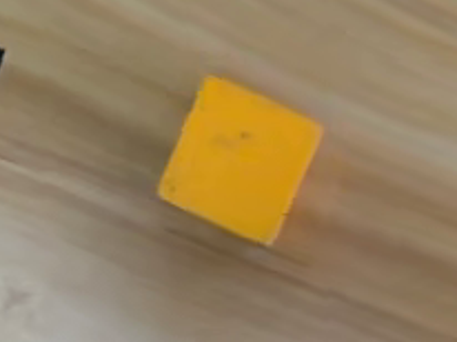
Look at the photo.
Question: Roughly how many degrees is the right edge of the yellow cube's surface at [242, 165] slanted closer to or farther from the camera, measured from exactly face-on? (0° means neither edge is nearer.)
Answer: farther by 5°

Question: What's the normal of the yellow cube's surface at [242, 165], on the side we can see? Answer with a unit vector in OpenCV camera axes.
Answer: (0.06, 0.01, -1.00)

